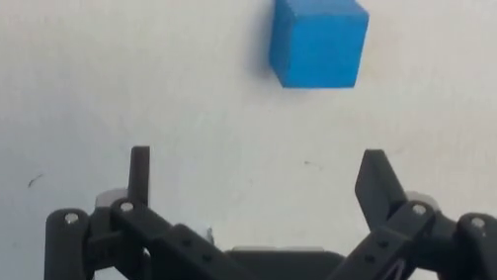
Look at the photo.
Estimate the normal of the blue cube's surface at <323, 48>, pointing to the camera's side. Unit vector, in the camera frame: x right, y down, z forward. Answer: (0.18, 0.46, -0.87)
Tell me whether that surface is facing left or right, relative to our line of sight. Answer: Right
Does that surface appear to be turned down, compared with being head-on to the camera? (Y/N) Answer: Y
